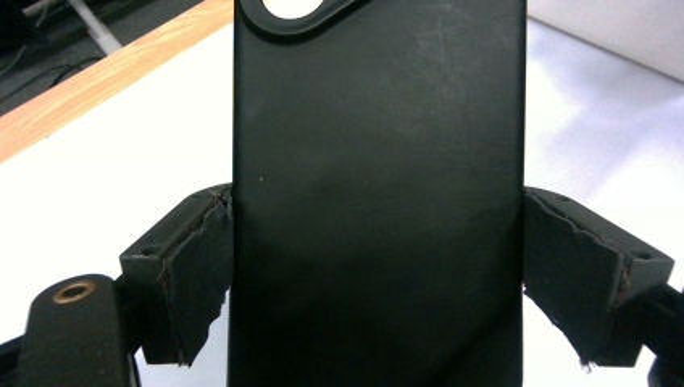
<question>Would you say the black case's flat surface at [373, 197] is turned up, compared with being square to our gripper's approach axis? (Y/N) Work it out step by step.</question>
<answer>Normal (right, down, forward): x=0.00, y=0.08, z=-1.00
Fingers: x=0.00, y=-0.30, z=0.95
Result: Y</answer>
